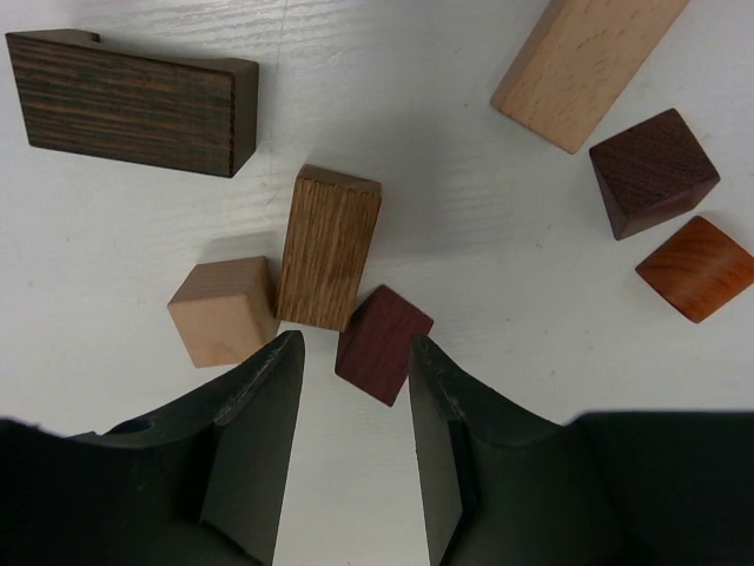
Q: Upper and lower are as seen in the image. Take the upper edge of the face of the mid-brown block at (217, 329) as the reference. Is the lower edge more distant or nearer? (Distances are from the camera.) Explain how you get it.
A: Normal (right, down, forward): x=0.01, y=0.49, z=-0.87
Result: more distant
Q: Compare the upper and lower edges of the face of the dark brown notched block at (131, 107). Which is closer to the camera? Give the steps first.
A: Normal (right, down, forward): x=0.00, y=0.49, z=-0.87
Result: upper
